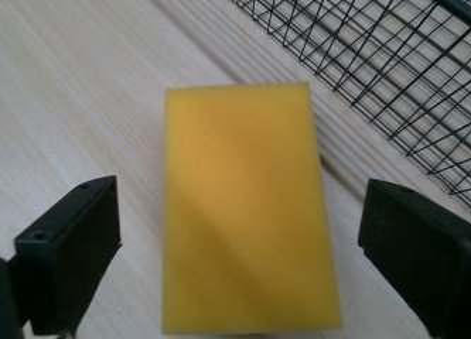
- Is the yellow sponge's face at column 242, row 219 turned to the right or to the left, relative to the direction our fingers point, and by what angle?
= 5 degrees left
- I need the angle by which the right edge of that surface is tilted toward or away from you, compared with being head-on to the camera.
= 3 degrees away
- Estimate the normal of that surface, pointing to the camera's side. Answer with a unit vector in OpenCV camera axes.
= x=0.02, y=-0.27, z=-0.96
